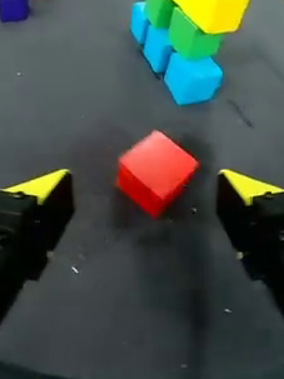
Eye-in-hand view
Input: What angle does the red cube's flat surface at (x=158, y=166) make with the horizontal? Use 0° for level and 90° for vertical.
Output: 2 degrees
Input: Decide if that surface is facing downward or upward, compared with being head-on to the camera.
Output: upward
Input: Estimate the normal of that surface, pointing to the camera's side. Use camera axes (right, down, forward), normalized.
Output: (0.11, -0.38, -0.92)
